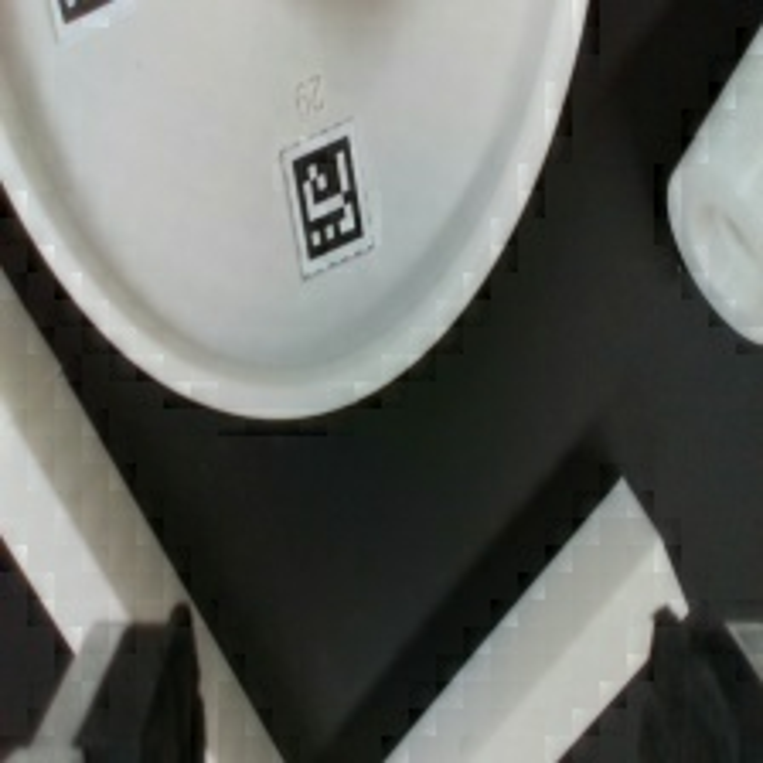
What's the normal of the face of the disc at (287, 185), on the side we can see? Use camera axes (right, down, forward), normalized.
x=0.03, y=0.31, z=-0.95
